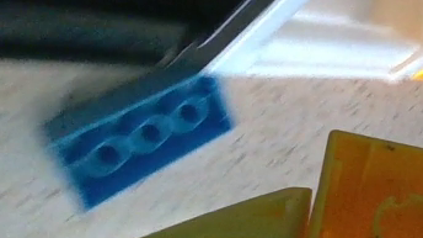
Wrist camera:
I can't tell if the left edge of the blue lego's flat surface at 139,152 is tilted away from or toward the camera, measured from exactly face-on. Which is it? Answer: toward
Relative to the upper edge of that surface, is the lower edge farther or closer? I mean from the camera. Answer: farther
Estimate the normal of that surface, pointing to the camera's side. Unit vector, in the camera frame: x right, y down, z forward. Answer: x=0.39, y=0.28, z=-0.88
